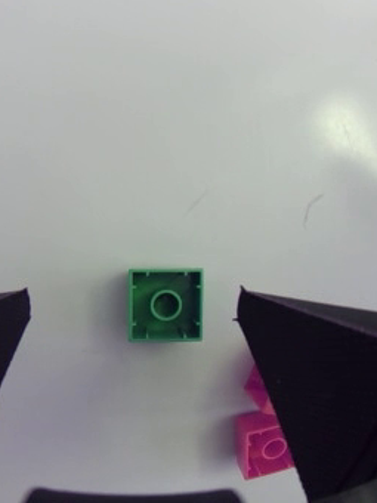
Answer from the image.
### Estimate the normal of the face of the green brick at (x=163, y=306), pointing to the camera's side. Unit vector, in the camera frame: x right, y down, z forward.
x=0.10, y=-0.05, z=-0.99

